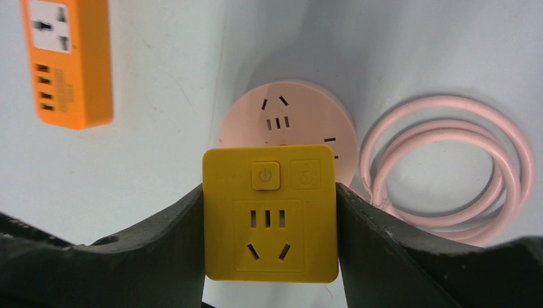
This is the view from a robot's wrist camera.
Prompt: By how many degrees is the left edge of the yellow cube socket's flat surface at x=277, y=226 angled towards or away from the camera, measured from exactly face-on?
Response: Away from the camera by 4°.

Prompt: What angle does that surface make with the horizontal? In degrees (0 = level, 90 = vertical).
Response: 26°.

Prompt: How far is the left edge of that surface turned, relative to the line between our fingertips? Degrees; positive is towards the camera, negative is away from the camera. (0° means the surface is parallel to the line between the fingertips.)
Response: -5

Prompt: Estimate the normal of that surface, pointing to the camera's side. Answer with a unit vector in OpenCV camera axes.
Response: [-0.10, -0.13, -0.99]

